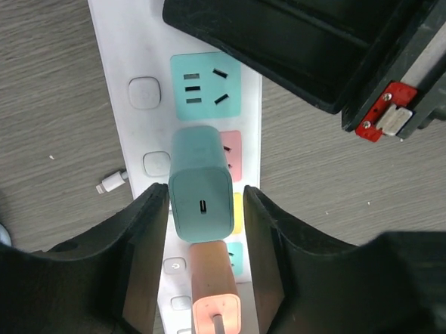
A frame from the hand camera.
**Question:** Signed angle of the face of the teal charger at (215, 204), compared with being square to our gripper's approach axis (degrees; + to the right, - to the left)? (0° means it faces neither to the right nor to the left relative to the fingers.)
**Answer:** 4

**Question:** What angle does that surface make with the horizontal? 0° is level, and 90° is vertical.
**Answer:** 2 degrees

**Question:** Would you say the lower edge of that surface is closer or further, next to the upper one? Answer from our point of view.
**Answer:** further

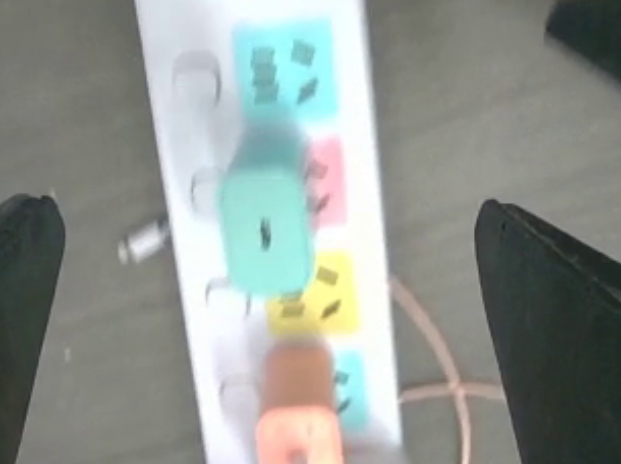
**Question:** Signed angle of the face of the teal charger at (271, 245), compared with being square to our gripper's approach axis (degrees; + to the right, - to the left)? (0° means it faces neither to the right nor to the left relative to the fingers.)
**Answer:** -5

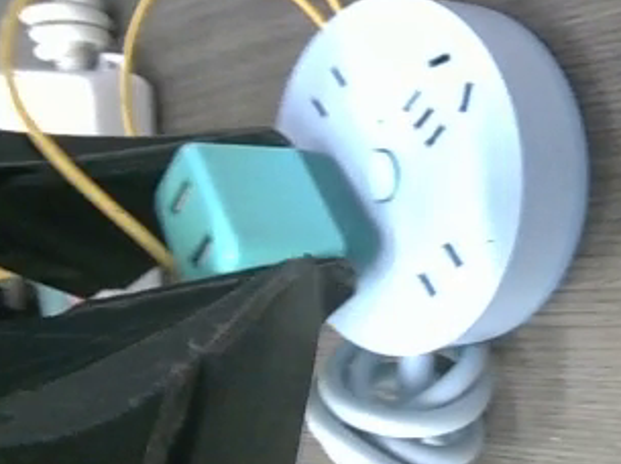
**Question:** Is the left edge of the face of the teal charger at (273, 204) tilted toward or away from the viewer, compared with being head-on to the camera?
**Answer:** toward

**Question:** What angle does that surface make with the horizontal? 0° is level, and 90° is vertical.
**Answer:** 85 degrees

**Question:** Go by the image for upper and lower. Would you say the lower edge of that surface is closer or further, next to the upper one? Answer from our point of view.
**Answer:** closer

